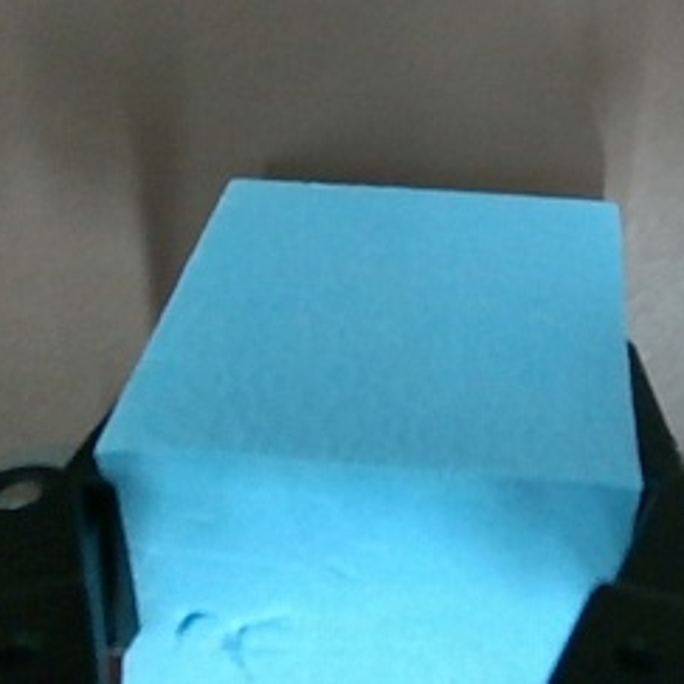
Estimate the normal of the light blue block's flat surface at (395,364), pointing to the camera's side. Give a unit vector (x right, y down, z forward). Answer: [-0.02, -0.79, -0.61]
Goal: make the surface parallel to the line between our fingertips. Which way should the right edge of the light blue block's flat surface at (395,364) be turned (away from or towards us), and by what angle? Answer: Turn it towards us by 3°
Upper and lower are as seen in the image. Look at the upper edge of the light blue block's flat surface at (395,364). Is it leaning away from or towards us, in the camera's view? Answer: Away from us
